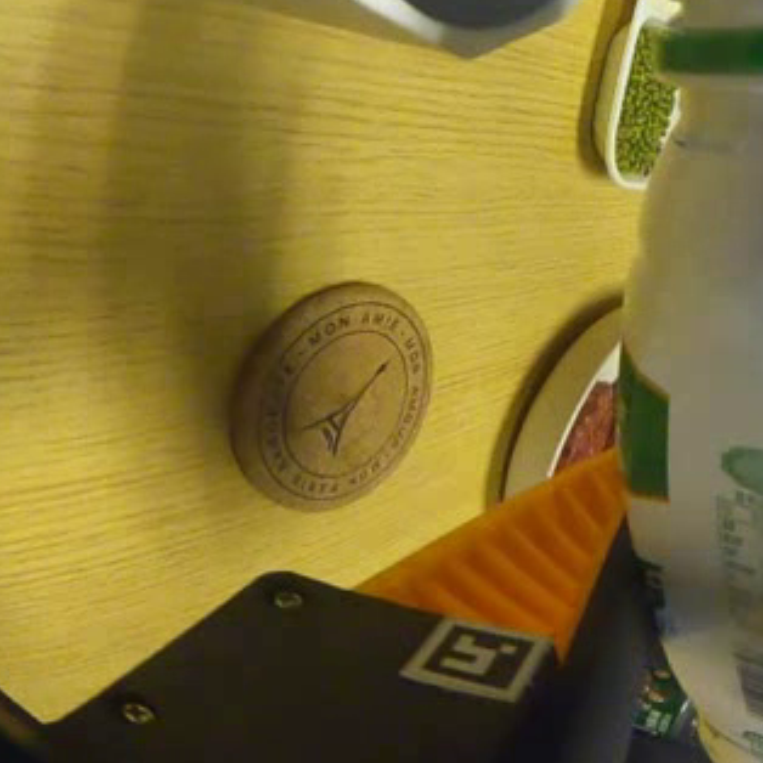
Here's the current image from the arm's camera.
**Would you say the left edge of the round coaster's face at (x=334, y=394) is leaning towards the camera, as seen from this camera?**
Yes.

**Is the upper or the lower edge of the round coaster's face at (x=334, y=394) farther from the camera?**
Lower.

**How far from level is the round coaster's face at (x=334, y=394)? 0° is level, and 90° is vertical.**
3°.

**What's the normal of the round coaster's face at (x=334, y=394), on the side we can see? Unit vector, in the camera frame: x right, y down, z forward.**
[0.77, 0.28, -0.58]

